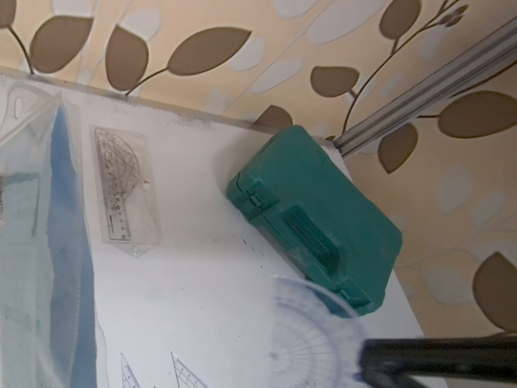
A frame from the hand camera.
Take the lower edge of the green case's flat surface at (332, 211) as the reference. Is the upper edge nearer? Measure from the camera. nope
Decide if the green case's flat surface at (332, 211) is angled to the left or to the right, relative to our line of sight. right
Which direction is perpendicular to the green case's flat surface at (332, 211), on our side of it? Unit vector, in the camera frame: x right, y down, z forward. x=0.68, y=-0.47, z=-0.56
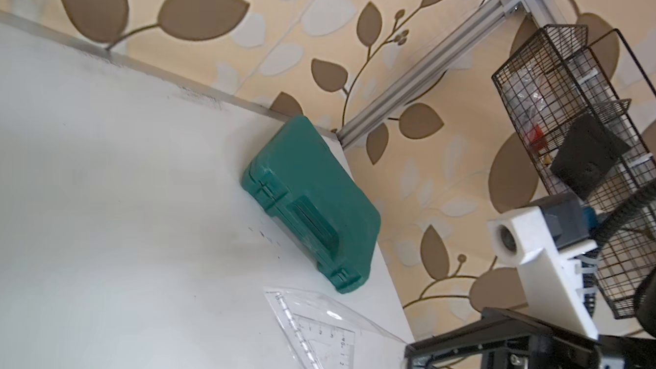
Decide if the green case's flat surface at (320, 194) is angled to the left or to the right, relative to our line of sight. right
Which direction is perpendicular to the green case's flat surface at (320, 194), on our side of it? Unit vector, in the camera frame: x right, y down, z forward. x=0.72, y=-0.48, z=-0.50
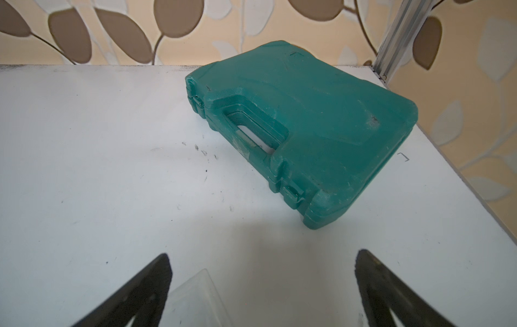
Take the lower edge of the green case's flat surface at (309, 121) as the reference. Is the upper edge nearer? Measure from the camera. nope
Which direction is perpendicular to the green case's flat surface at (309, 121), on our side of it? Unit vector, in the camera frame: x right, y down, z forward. x=0.02, y=-0.62, z=-0.78
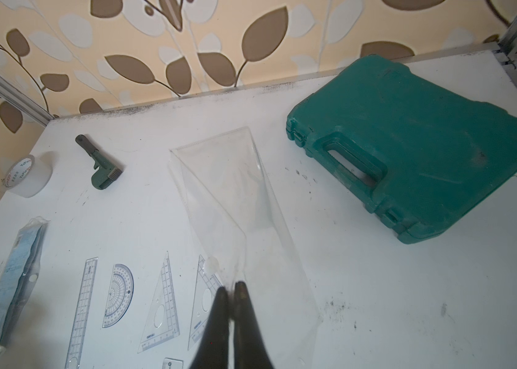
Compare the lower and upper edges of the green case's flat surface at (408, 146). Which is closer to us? lower
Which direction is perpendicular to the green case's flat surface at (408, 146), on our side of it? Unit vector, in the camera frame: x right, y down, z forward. x=-0.16, y=-0.45, z=-0.88
